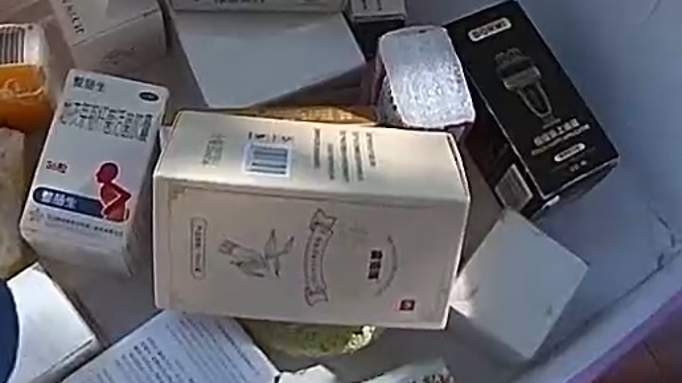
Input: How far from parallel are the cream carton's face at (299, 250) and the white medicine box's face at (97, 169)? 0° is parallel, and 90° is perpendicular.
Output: 48 degrees
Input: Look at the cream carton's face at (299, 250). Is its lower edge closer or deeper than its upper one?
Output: deeper
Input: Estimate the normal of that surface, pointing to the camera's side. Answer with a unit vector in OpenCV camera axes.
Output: [0.03, 0.47, -0.88]
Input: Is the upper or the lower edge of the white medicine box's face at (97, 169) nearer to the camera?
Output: lower
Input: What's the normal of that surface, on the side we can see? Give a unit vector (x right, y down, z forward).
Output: [0.09, -0.34, -0.93]
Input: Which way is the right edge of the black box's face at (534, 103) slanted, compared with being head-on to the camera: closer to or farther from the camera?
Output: farther
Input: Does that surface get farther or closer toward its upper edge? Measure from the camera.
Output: farther
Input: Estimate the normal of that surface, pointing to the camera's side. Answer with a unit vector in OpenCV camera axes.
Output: [0.10, -0.35, -0.93]
